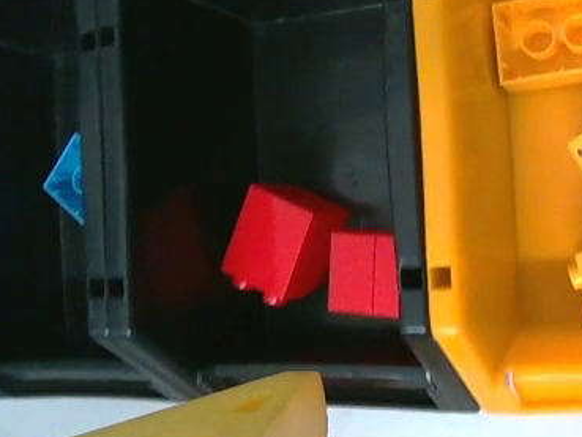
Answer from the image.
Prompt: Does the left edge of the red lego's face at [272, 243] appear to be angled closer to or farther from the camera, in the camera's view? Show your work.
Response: Normal (right, down, forward): [-0.53, 0.03, -0.85]
Result: Farther.

